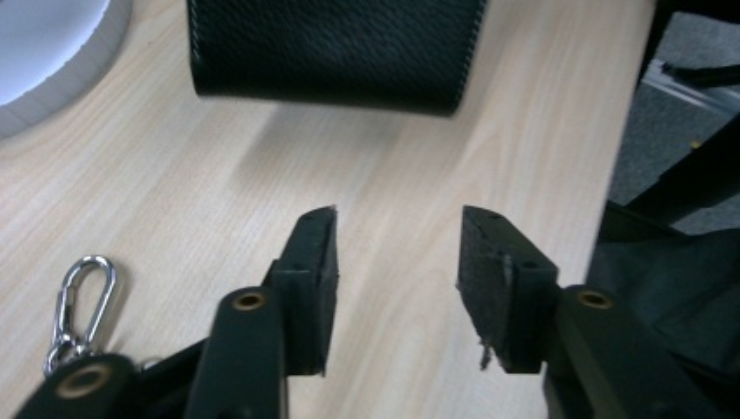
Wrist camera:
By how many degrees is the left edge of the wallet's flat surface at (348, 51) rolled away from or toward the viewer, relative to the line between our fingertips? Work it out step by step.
Normal (right, down, forward): (0.03, 0.27, -0.96)
Line between the fingertips: (1.00, 0.01, 0.00)
Result: 2° toward
